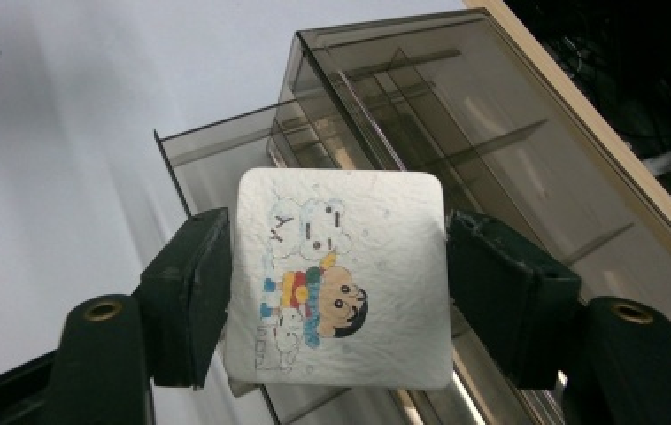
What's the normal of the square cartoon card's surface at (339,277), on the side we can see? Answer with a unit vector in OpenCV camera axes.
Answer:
(0.04, -0.28, -0.96)
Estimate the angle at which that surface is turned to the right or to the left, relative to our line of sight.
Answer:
To the right by 3 deg
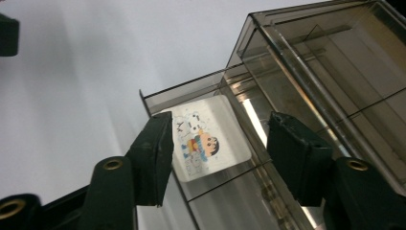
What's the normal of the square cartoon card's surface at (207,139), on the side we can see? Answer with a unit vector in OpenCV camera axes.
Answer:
(0.09, -0.40, -0.91)
